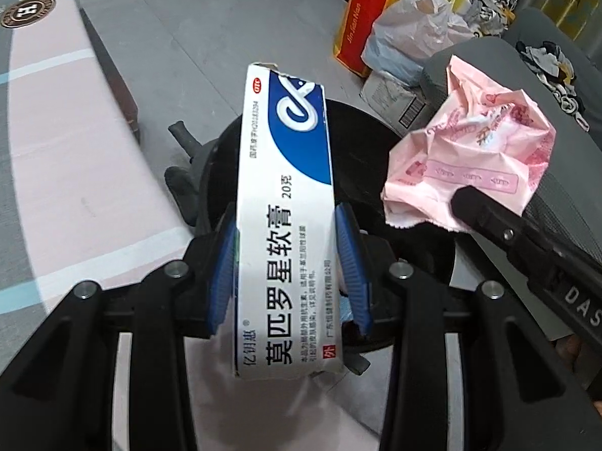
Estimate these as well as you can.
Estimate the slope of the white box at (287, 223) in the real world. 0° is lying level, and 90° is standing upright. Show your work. Ends: upper (283, 64); lower (290, 379)
Axis, lower to upper (right, down, forward): x=-0.04, y=-0.97, z=0.25
Up: x=0.32, y=-0.38, z=-0.87
Result: 8°
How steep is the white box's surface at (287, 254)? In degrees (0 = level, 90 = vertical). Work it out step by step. Normal (right, down, forward): x=0.38, y=-0.24, z=-0.89
Up: x=0.32, y=-0.38, z=-0.87
Result: 9°
